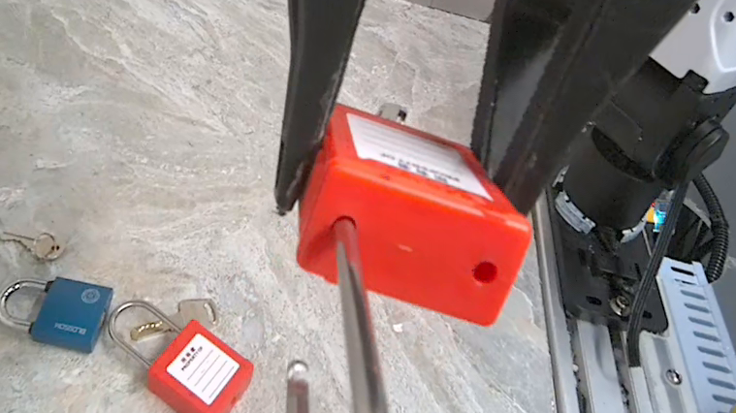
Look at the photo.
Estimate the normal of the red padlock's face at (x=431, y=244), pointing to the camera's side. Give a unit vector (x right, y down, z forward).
x=0.10, y=0.42, z=-0.90

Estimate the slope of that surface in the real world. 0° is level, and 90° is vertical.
66 degrees

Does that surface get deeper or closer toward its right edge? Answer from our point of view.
Deeper

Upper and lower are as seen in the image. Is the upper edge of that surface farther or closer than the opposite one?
Closer

